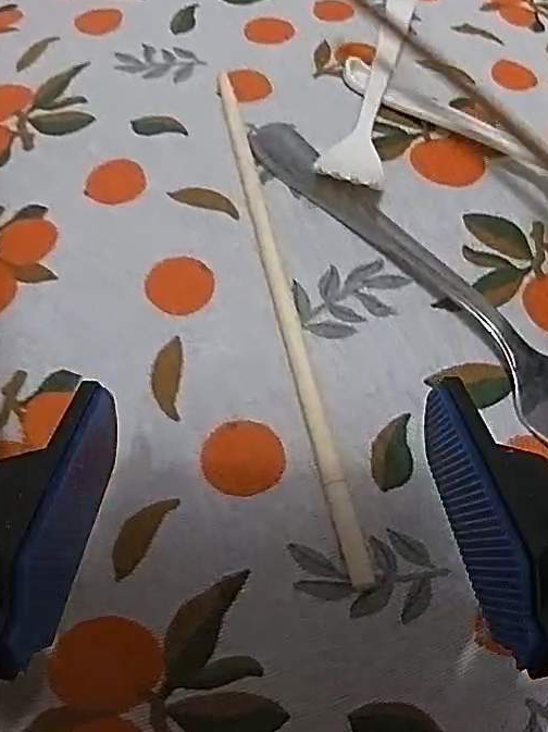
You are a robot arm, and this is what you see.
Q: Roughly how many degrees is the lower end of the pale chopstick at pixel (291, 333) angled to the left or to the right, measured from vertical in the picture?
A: right by 16°
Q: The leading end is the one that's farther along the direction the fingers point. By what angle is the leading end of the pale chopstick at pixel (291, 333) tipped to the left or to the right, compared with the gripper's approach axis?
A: left by 15°
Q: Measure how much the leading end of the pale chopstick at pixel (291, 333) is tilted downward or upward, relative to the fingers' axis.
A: up by 35°
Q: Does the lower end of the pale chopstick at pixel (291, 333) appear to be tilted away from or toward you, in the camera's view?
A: toward
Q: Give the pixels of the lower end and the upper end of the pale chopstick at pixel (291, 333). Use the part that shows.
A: (364, 590) and (220, 74)
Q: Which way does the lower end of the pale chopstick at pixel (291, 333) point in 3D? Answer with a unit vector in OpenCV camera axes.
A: (0.22, 0.86, -0.45)
